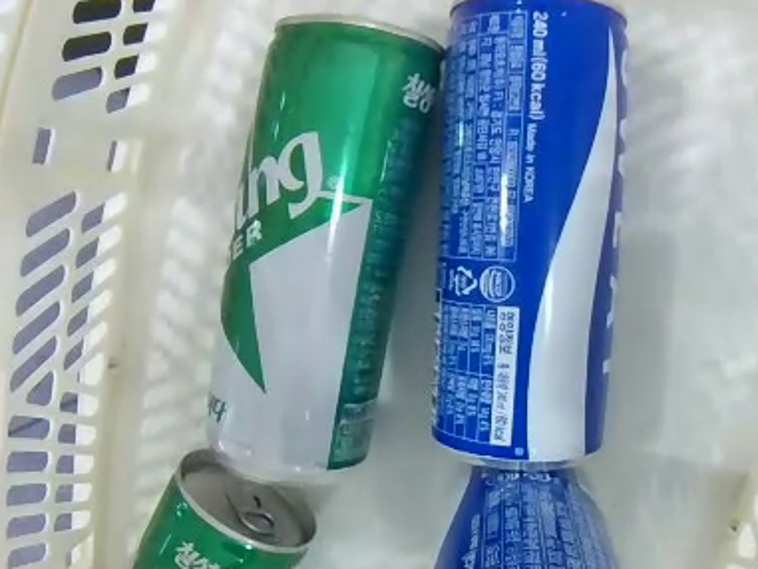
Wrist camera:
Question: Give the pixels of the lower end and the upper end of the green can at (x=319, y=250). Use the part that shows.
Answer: (x=283, y=481) and (x=368, y=21)

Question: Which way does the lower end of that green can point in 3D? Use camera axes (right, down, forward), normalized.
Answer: (-0.18, 0.98, 0.09)

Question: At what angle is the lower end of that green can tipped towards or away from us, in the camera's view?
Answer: 4° away

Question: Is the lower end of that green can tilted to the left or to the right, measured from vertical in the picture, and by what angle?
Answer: 10° left

